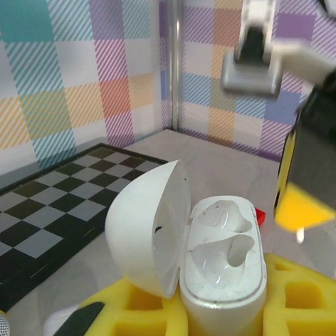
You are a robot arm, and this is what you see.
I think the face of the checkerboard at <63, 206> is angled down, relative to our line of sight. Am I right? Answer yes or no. No.
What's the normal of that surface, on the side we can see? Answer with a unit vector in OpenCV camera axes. (-0.01, -0.88, -0.48)
